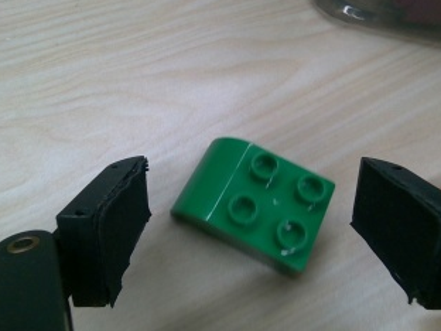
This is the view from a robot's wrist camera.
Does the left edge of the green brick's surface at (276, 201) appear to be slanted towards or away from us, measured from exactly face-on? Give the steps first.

Normal (right, down, forward): x=0.12, y=-0.28, z=-0.95
Result: towards

